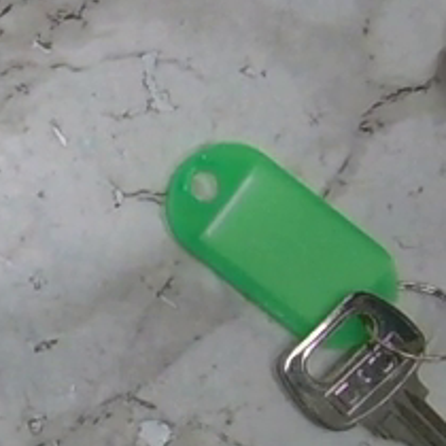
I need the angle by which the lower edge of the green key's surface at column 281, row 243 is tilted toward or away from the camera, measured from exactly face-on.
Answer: 6° toward
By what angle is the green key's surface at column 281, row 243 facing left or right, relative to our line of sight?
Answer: 31° right
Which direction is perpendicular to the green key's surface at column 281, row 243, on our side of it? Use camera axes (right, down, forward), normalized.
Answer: (0.46, -0.12, -0.88)
